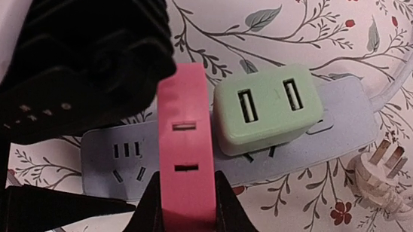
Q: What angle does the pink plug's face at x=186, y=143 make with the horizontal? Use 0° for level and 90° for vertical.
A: 7 degrees
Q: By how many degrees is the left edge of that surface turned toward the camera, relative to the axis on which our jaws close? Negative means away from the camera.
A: -1
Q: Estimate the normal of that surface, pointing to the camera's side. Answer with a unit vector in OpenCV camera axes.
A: (0.04, -0.18, -0.98)
